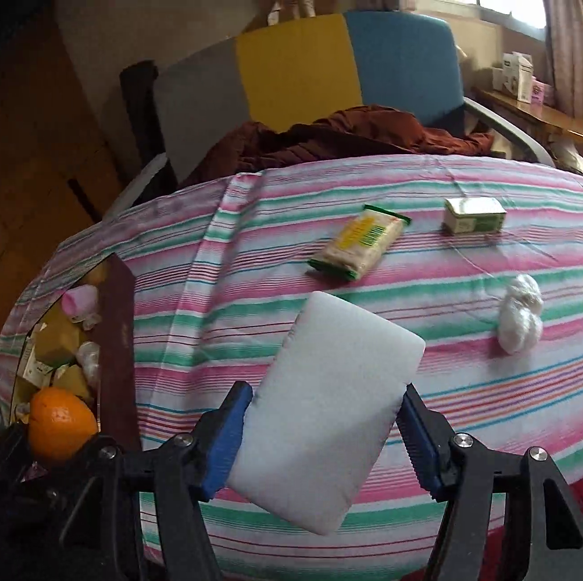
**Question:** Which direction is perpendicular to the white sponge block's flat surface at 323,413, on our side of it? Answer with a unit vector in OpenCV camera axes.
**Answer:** x=-0.10, y=-0.43, z=-0.90

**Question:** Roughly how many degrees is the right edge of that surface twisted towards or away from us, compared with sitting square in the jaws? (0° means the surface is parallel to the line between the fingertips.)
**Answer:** 0°.

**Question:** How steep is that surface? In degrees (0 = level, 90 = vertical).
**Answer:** 17°.

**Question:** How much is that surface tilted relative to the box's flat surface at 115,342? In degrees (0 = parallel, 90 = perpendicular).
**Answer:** 89°.

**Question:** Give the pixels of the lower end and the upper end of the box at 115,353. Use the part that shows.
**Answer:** 126,451 and 122,255

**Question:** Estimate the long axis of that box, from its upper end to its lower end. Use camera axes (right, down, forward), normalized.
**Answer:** x=0.38, y=0.66, z=-0.64

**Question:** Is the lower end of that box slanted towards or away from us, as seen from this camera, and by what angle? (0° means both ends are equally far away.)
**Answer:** Towards us by 42°.

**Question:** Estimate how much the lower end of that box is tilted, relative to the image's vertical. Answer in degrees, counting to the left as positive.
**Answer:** -1

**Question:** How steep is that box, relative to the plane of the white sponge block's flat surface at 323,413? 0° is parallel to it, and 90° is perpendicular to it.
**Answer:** 15°.

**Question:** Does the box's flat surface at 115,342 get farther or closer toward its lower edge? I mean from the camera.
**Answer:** Closer.

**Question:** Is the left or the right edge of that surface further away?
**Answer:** The right edge.

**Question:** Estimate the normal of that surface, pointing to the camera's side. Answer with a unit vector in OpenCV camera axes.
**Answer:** x=0.90, y=-0.44, z=0.09

